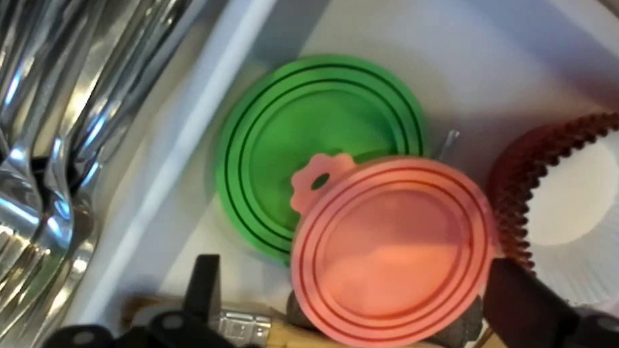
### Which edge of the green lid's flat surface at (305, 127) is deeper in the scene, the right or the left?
right

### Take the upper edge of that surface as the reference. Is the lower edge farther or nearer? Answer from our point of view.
farther

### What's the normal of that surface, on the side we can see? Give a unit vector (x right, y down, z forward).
[0.24, 0.35, -0.91]

